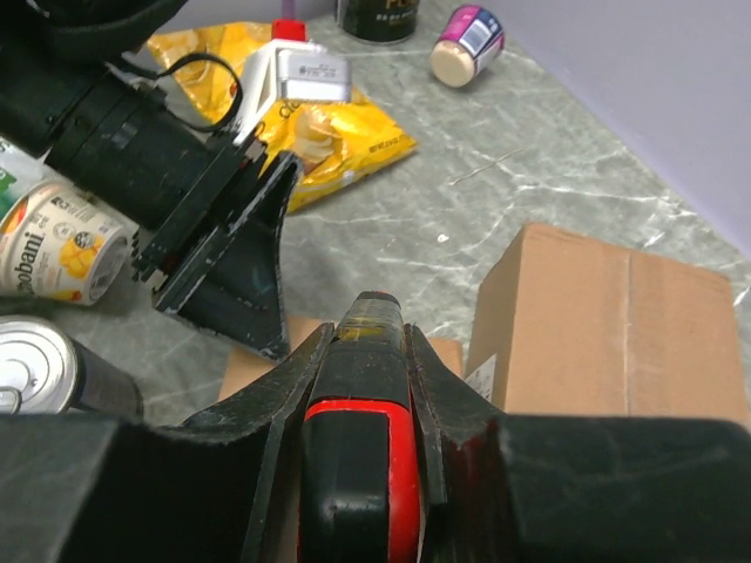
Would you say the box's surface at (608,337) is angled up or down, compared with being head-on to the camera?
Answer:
up
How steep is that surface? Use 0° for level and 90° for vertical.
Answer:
1 deg
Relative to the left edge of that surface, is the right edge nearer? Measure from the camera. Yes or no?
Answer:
no
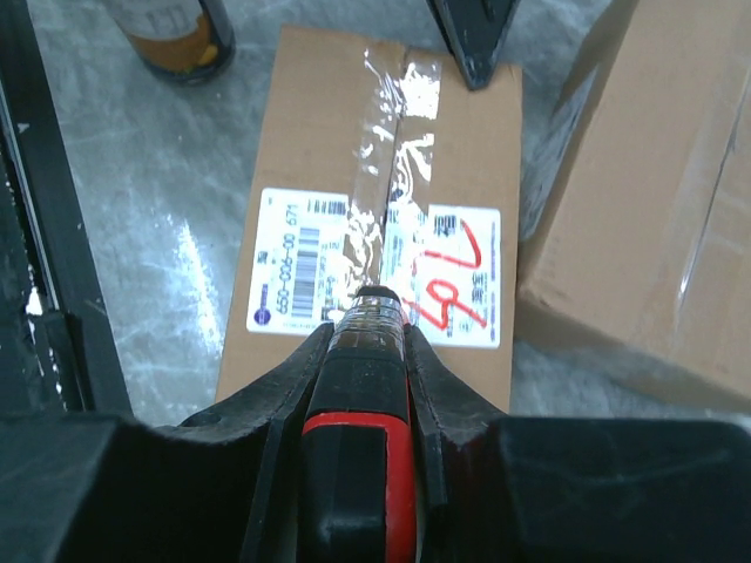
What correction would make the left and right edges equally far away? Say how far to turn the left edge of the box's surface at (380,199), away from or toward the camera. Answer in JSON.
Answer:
{"turn": "away", "degrees": 6}
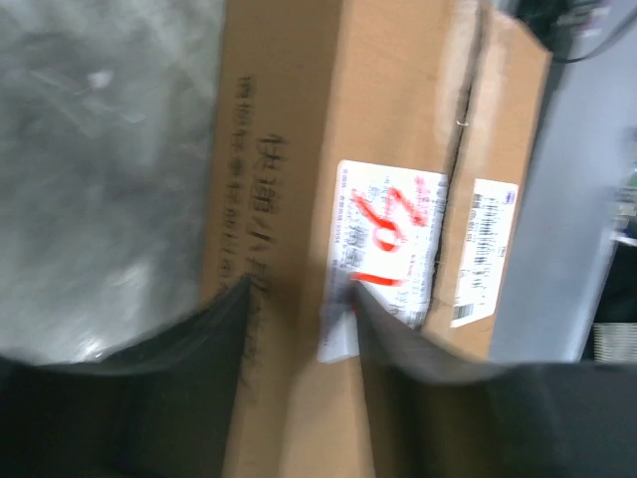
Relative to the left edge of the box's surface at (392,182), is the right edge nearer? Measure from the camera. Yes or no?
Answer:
no
